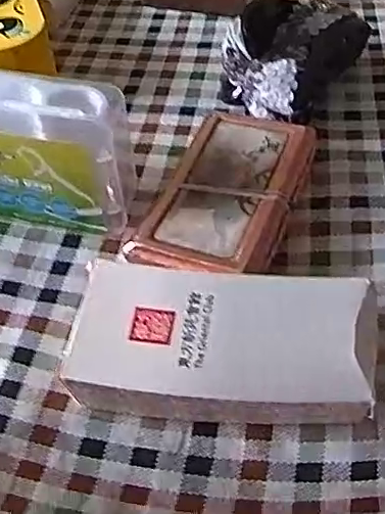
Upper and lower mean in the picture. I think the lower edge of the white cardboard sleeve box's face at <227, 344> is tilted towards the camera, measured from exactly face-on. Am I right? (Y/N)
Y

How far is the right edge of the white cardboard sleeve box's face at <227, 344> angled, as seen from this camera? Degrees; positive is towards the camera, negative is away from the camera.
2

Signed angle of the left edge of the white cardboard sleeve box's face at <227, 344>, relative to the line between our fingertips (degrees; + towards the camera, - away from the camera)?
-2

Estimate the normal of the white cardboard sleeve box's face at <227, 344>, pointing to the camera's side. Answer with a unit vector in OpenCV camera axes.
(-0.07, -0.56, -0.83)

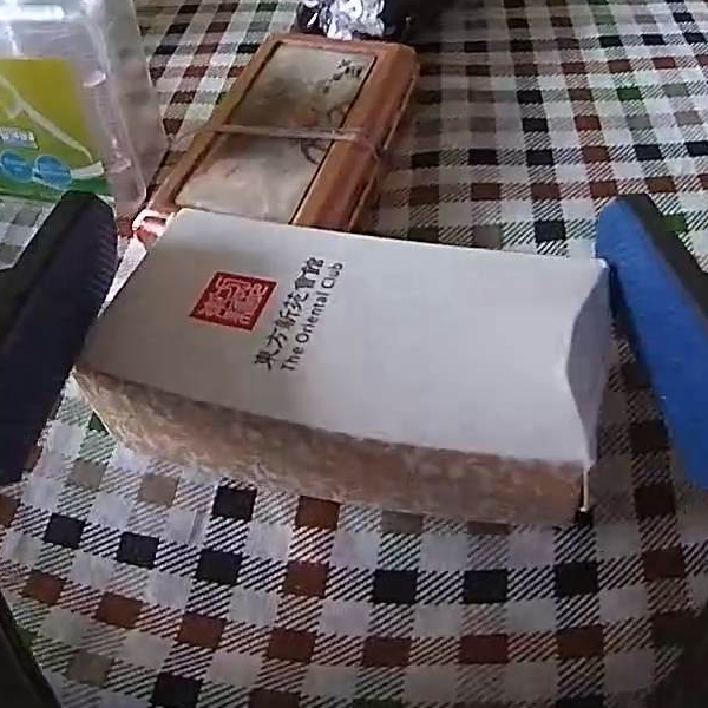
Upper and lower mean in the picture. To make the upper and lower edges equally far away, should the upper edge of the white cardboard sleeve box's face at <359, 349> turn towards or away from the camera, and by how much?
turn it towards the camera by 28°

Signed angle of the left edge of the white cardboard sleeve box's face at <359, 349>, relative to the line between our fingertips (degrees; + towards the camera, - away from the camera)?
-6

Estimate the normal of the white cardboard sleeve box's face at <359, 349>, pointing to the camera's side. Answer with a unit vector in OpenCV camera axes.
(-0.10, -0.46, -0.88)

